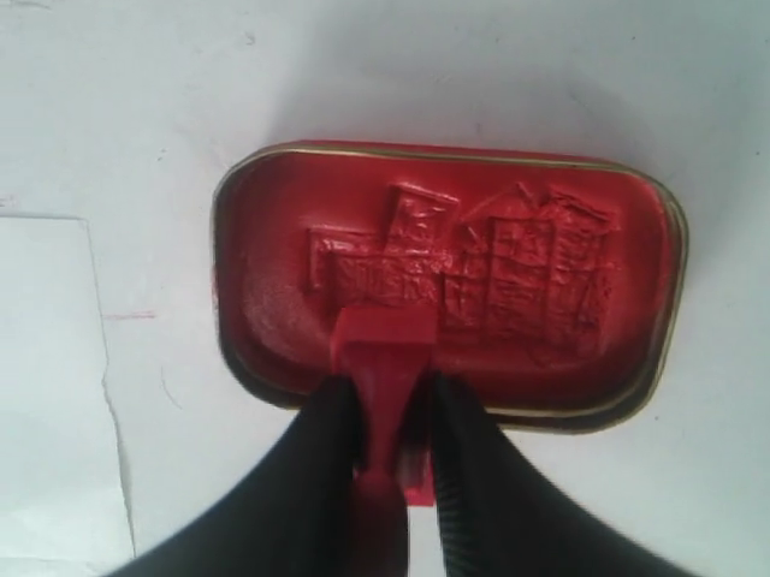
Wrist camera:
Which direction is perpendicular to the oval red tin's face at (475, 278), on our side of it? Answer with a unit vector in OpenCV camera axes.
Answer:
(-0.07, 0.32, -0.94)
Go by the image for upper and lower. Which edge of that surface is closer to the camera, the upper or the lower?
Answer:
upper
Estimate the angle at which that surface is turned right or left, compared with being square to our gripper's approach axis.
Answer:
left by 4 degrees
